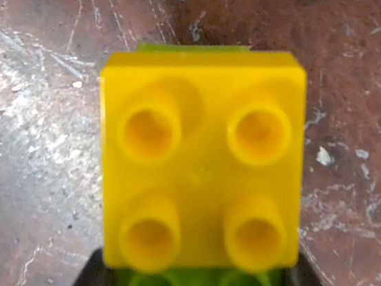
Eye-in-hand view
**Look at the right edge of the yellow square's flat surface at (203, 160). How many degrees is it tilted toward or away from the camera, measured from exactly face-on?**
2 deg away

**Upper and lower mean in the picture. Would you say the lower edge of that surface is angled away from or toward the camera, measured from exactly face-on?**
Away

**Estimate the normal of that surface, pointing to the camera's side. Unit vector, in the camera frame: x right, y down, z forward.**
[0.01, 0.34, -0.94]

